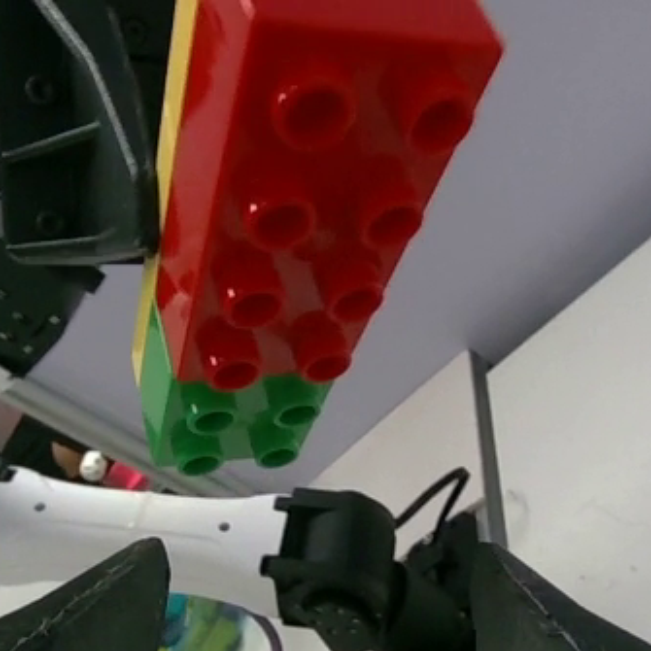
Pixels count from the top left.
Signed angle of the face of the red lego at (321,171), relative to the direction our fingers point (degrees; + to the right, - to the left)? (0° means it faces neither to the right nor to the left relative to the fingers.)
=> 6
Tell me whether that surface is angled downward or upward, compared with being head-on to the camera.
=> down
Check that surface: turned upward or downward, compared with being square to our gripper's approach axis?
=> down
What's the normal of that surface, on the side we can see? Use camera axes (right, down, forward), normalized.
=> (0.08, 0.74, -0.67)
